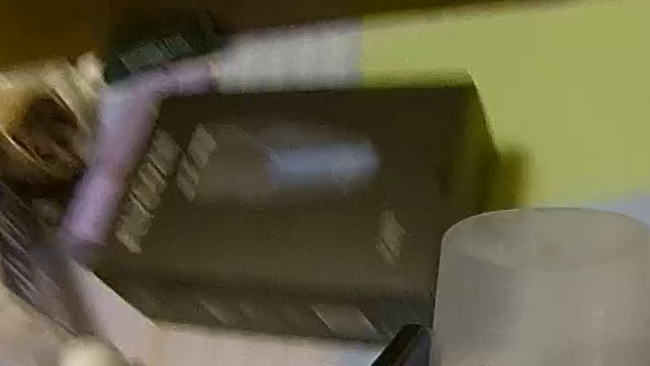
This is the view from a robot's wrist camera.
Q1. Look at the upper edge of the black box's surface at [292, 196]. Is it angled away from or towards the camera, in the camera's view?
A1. Away

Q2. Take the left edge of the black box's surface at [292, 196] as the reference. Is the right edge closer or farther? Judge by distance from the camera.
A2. Closer

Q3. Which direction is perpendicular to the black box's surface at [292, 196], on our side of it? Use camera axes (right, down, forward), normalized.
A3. (-0.34, -0.53, -0.78)

